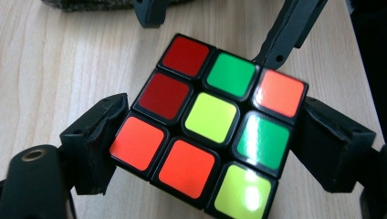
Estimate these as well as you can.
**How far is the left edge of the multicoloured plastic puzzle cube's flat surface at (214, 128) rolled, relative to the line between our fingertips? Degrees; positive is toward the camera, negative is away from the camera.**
-2

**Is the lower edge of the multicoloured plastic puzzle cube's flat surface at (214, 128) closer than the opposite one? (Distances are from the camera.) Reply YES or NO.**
YES

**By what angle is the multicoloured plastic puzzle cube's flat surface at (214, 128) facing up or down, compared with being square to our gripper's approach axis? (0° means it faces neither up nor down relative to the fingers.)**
36 degrees up

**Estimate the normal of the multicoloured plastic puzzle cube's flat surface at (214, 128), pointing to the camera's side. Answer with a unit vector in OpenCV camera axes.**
[-0.04, -0.32, -0.95]

